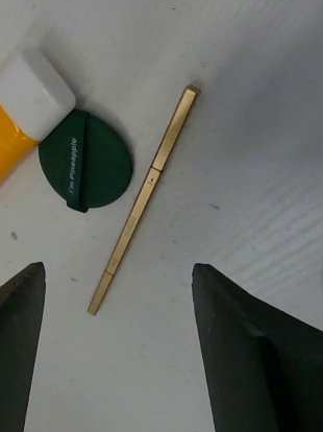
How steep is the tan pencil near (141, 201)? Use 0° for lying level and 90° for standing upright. 1 deg
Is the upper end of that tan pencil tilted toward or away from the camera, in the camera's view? toward
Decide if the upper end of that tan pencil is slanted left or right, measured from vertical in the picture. right
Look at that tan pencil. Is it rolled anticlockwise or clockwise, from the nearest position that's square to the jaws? clockwise
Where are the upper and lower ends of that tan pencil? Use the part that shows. (193, 86) and (90, 313)
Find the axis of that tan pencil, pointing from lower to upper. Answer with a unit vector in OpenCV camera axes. x=0.37, y=-0.74, z=-0.56
